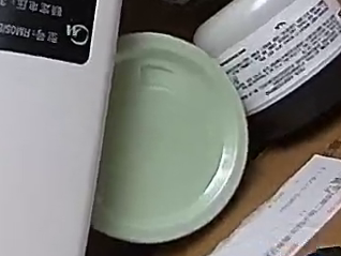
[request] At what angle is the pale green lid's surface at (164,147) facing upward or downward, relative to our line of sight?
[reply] Up by 4 degrees
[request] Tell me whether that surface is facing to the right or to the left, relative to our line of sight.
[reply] Right
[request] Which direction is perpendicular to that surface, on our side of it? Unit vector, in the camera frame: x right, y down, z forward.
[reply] x=0.29, y=-0.10, z=-0.95
